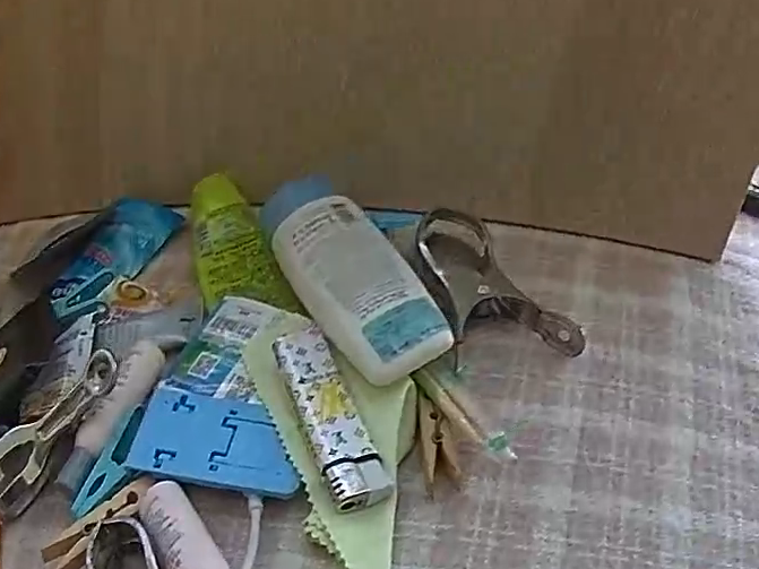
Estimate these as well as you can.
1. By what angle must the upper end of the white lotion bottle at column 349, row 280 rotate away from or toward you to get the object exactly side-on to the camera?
turn it toward me by 45 deg
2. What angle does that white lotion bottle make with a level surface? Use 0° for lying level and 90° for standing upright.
2 deg
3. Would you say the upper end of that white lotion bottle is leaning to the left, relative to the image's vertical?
yes
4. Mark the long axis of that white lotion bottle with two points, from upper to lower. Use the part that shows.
column 282, row 185 and column 420, row 375
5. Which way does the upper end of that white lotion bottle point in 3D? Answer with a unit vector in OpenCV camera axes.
(-0.47, -0.58, 0.67)
